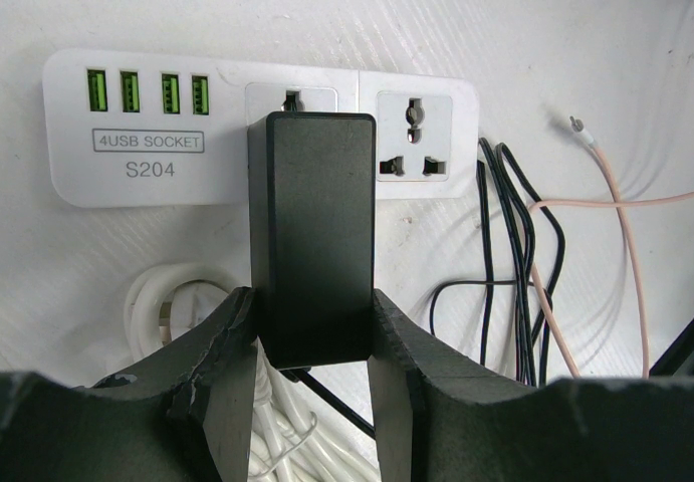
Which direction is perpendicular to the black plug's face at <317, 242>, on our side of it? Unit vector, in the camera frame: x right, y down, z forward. x=0.28, y=0.10, z=-0.96
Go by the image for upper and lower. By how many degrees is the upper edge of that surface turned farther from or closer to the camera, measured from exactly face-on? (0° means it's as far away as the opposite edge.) closer to the camera by 6°
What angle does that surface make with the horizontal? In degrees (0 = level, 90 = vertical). 12°
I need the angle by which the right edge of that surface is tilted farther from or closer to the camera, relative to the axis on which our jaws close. farther from the camera by 14°
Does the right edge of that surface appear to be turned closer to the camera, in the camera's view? no
